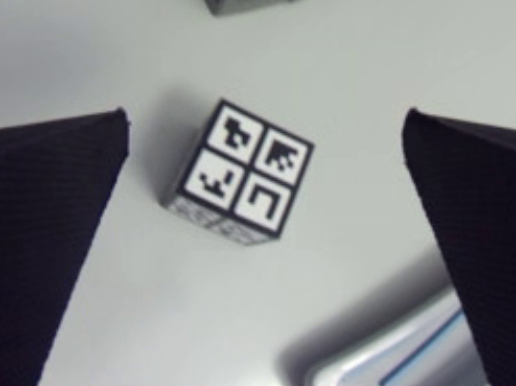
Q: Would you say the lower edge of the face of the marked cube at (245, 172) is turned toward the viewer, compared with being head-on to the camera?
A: yes
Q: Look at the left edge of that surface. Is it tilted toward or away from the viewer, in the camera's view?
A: toward
